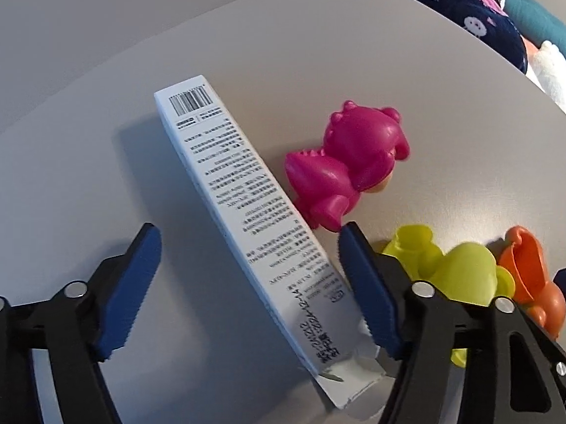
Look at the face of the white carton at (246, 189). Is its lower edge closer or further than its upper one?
closer
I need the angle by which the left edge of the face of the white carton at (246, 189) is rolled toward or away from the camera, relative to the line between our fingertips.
0 deg
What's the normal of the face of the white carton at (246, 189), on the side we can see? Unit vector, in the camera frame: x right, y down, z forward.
x=0.11, y=-0.39, z=-0.91
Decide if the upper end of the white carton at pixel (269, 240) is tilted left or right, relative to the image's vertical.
left
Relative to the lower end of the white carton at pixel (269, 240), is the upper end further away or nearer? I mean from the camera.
further away
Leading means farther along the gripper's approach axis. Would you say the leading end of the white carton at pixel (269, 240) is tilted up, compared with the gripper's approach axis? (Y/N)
Y
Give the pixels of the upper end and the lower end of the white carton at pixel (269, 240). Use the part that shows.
(178, 79) and (363, 395)
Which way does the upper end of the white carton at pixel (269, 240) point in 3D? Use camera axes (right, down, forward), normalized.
x=-0.51, y=-0.82, z=0.26
